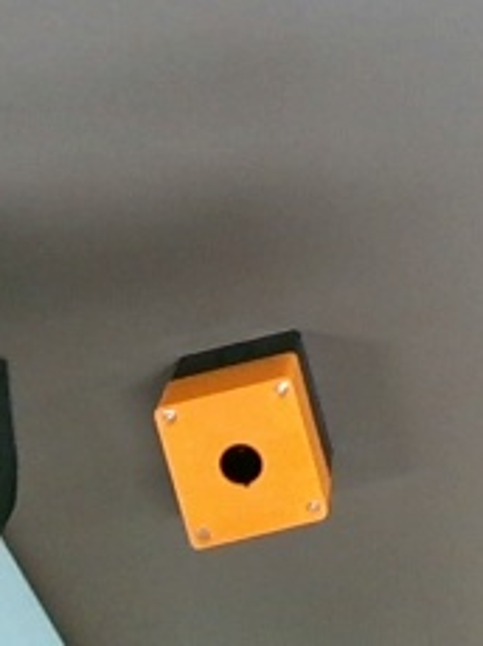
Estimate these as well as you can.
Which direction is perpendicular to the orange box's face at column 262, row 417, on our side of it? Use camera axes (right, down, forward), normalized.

(-0.10, 0.38, -0.92)

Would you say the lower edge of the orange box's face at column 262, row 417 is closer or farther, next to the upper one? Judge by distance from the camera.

farther

